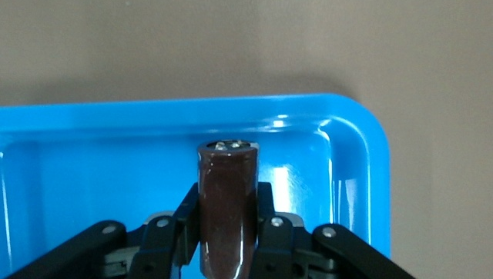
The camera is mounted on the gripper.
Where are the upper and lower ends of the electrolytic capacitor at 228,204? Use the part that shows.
230,140 and 225,278

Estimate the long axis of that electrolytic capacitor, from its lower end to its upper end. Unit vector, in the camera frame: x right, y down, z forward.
x=0.04, y=-0.99, z=-0.14

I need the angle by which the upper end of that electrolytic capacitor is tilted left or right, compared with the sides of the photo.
2° right

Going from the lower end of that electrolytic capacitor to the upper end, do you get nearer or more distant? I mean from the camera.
Nearer

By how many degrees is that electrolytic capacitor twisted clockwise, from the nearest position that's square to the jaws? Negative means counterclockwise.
3

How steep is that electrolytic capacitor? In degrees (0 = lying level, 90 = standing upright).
3°

